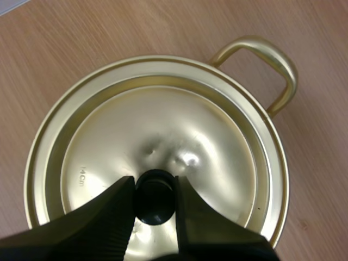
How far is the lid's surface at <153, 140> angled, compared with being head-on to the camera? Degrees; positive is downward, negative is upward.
5
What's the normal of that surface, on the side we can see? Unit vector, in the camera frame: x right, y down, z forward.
x=-0.03, y=0.04, z=-1.00
